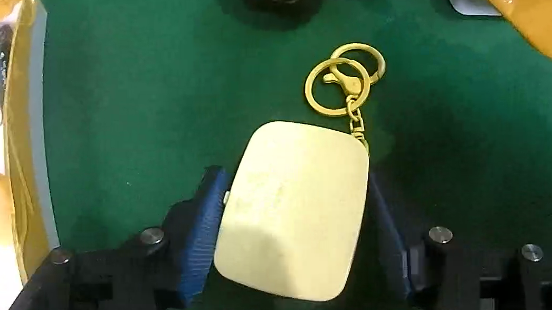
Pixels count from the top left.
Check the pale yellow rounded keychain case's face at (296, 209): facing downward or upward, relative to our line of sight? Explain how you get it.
Normal (right, down, forward): [-0.06, -0.43, -0.90]
Result: upward
